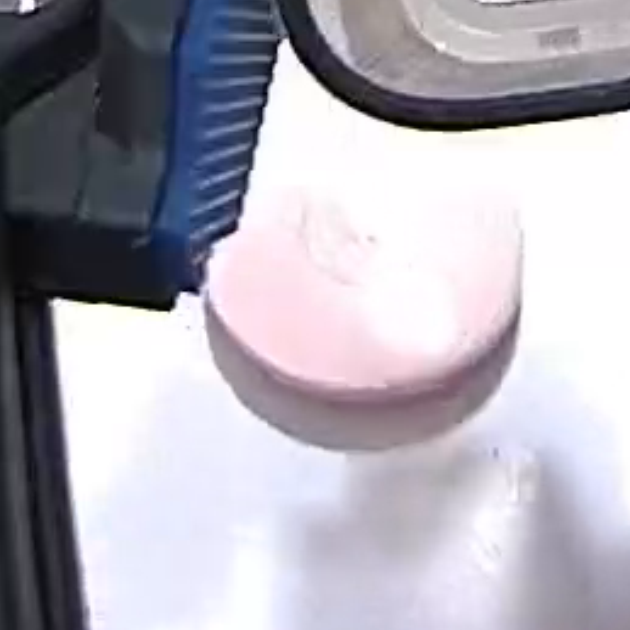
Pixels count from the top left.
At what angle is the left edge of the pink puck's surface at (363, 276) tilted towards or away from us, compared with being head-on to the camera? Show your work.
Normal (right, down, forward): x=-0.05, y=-0.15, z=-0.99
Result: 1 deg away
